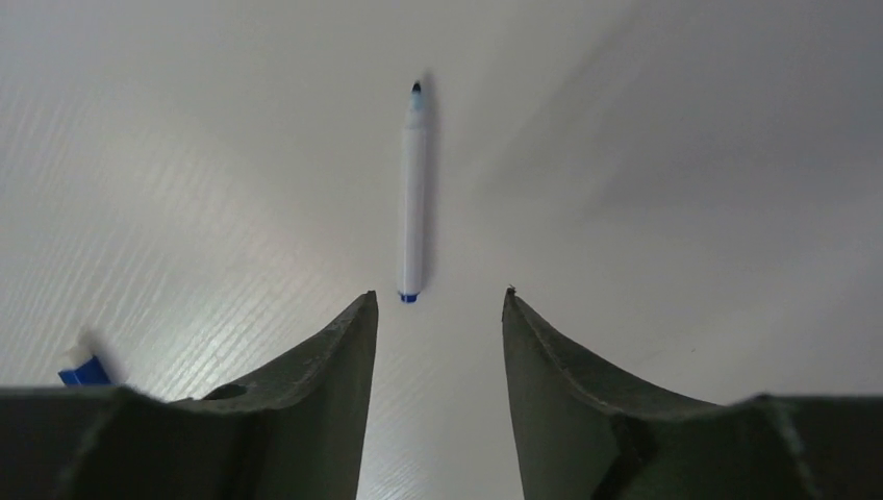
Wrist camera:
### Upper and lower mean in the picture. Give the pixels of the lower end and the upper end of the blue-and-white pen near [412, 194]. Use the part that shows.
[408, 302] and [416, 81]

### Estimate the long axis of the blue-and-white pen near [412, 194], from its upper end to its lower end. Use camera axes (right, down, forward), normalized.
(-0.06, 0.92, 0.38)

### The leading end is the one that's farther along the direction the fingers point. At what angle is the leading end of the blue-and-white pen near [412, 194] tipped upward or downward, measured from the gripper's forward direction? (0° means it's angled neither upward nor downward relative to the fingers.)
61 degrees upward.

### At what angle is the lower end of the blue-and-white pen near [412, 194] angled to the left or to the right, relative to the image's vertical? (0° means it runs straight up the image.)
2 degrees to the left.

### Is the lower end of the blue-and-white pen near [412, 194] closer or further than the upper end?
Further.

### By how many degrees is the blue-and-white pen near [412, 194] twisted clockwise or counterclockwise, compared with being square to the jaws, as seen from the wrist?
4 degrees clockwise.

